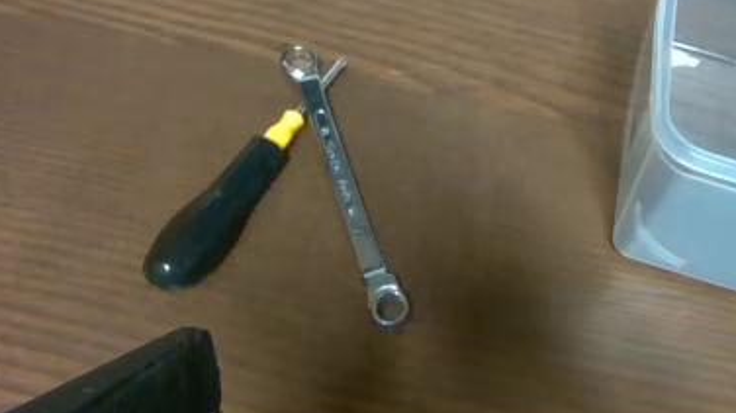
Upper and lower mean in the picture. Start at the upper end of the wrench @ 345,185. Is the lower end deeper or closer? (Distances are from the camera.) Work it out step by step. Ends: lower 394,325; upper 296,44
Axis, upper to lower (right, down, forward): [0.30, 0.83, -0.46]
Result: closer
